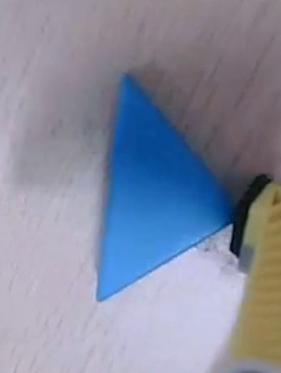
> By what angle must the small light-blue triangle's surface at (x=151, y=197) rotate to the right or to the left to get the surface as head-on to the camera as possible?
Turn it left by 1°.
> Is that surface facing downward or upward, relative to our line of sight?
Down.
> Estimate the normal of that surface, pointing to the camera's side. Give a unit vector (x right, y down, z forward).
[0.00, 0.46, -0.89]
